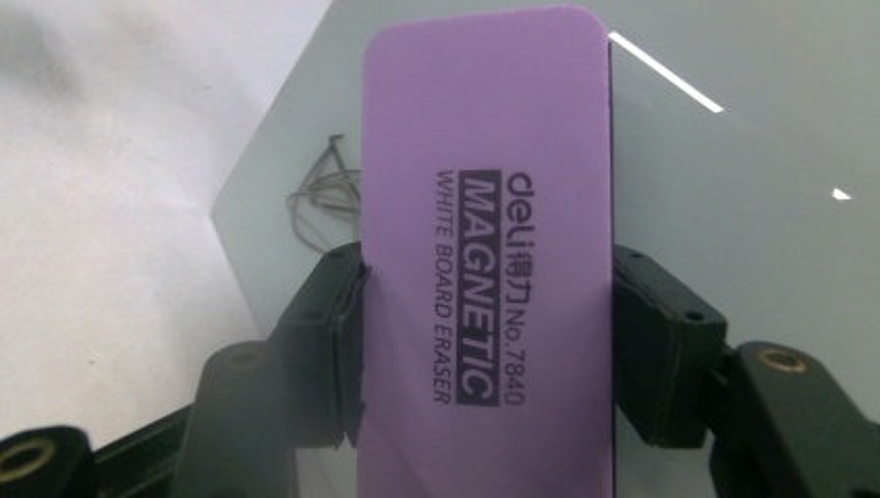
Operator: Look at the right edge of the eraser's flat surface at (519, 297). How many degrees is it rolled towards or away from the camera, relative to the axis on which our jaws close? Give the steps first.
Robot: Normal (right, down, forward): [-0.18, -0.04, -0.98]
Line between the fingertips: [1.00, 0.01, 0.01]
Result: 11° towards the camera
